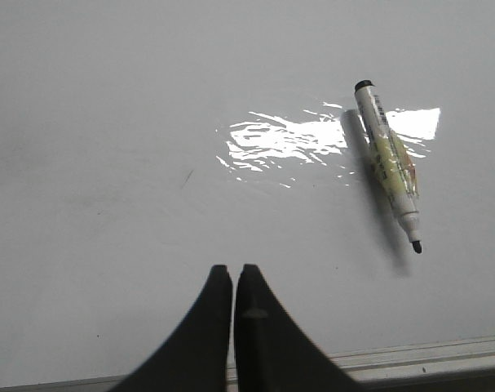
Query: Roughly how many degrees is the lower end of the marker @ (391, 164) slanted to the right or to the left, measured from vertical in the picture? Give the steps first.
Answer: Ends: lower (420, 252); upper (363, 80)
Result: 18 degrees right
